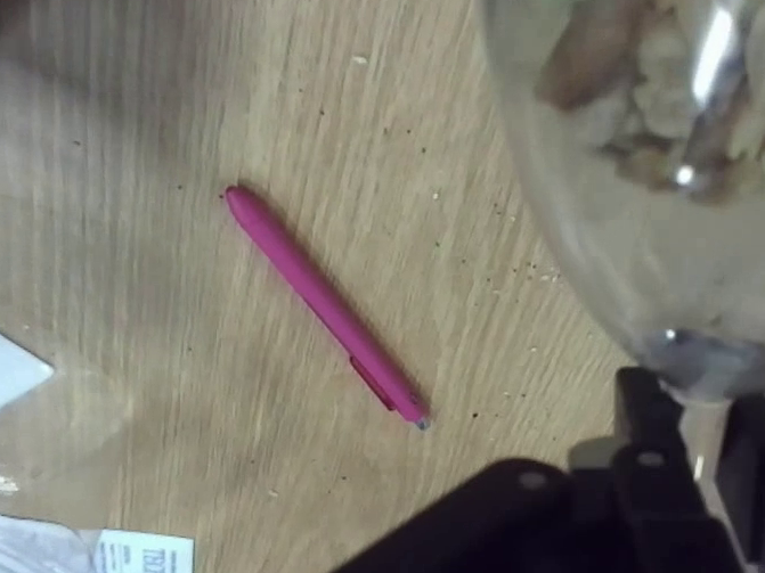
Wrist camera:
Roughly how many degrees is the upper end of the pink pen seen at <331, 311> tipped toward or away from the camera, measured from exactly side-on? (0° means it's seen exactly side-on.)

toward by 33°

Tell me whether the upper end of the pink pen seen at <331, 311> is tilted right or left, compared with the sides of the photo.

left

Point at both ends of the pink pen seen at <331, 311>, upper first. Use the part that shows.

<231, 186> and <425, 429>

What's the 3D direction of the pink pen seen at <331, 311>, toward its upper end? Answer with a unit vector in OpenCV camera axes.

(-0.49, -0.69, -0.53)

